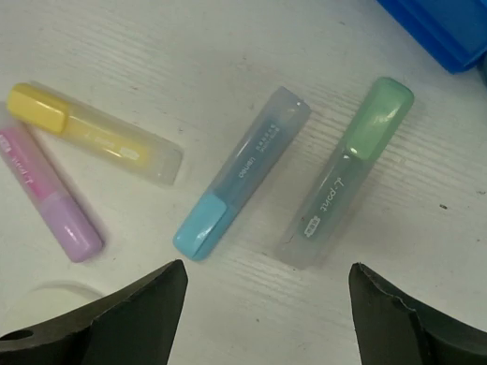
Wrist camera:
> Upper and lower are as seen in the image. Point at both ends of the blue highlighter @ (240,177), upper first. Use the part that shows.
(298,97) and (184,255)
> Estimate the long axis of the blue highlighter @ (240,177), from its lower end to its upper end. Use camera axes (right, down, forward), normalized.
[0.59, -0.80, -0.13]
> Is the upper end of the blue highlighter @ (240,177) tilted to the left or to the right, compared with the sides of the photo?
Right
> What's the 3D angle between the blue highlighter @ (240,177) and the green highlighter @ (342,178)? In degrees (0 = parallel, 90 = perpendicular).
13°
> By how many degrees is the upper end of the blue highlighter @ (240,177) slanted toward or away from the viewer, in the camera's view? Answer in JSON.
{"direction": "toward", "degrees": 7}
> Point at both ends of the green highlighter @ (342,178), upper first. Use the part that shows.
(398,82) and (291,266)
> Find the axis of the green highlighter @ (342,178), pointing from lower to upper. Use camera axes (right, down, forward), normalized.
[0.43, -0.87, -0.26]
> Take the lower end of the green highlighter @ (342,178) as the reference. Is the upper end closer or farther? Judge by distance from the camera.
Closer
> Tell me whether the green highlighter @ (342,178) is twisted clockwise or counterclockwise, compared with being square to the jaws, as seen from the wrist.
CW
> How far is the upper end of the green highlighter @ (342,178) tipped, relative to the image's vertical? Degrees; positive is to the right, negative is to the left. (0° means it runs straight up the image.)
30
